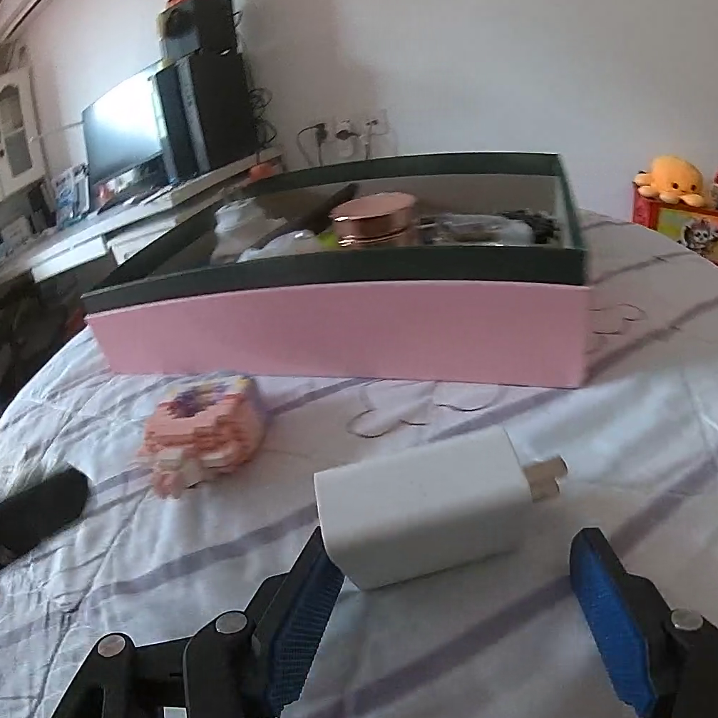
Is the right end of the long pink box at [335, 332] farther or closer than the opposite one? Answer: closer
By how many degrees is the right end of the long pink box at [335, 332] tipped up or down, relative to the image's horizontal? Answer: 1 degree up
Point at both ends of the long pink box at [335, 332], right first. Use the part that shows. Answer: [588, 340] and [87, 345]
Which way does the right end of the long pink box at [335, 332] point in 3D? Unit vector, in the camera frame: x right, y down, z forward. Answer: [0.92, 0.03, -0.38]
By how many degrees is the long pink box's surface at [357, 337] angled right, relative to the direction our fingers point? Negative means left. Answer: -11
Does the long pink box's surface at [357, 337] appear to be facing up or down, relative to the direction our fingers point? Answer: down
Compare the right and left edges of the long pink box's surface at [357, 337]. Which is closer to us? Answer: right
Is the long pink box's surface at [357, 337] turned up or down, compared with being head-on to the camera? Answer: down
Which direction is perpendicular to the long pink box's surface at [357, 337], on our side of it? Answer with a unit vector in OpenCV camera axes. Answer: [-0.33, 0.56, -0.76]
